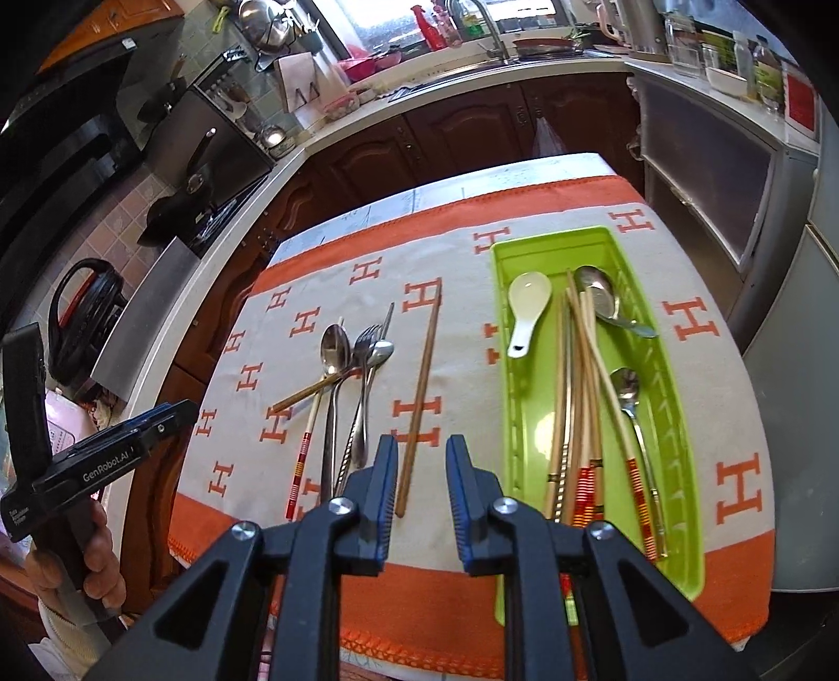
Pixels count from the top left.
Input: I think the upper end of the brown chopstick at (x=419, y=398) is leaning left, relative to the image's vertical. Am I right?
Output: no
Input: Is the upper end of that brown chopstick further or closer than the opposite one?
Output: further
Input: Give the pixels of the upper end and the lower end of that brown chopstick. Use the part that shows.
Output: (x=440, y=279) and (x=398, y=517)
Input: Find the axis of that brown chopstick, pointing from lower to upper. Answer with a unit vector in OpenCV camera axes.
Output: [0.16, -0.82, 0.56]
